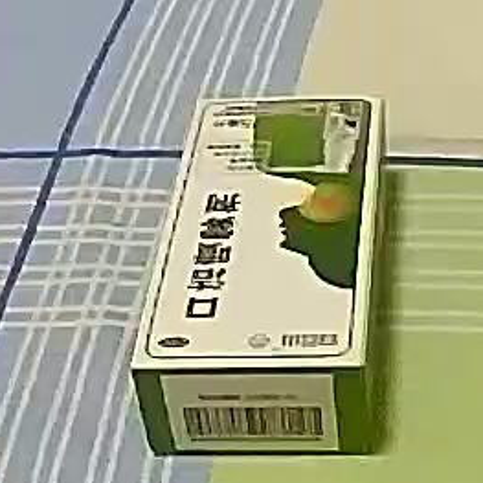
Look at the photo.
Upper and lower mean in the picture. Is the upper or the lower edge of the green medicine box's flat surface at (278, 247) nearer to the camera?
The lower edge.
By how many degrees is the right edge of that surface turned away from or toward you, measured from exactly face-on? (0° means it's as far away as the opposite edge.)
Toward me by 8 degrees.
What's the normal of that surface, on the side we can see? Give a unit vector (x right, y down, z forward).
(-0.11, -0.77, -0.63)
